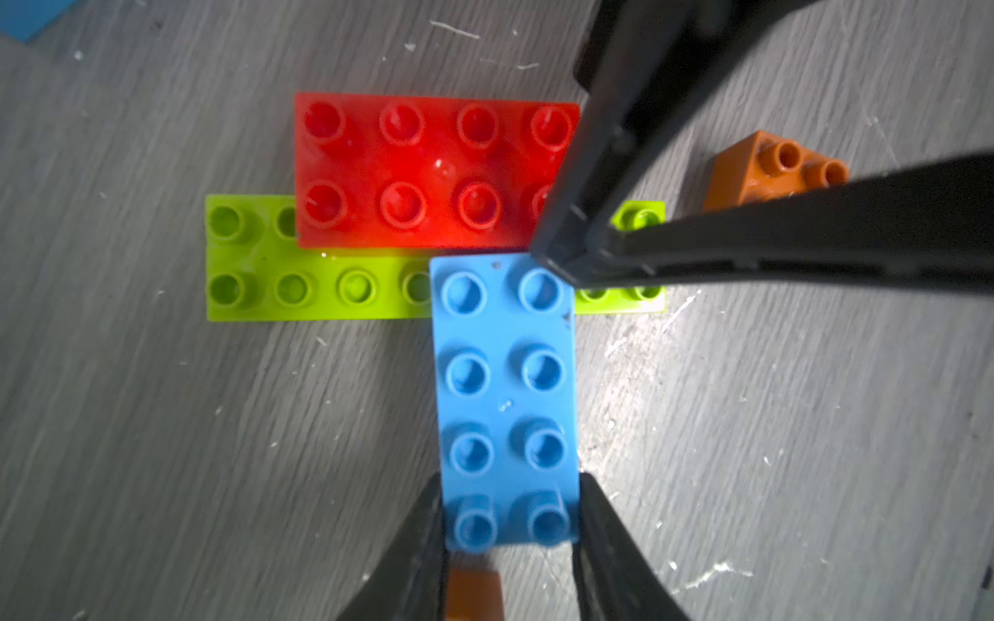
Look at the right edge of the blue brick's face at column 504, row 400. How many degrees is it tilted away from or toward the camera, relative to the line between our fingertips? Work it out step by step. Normal (right, down, forward): [0.03, 0.03, -1.00]
Line between the fingertips: [1.00, 0.00, -0.03]
Result: Away by 3 degrees.
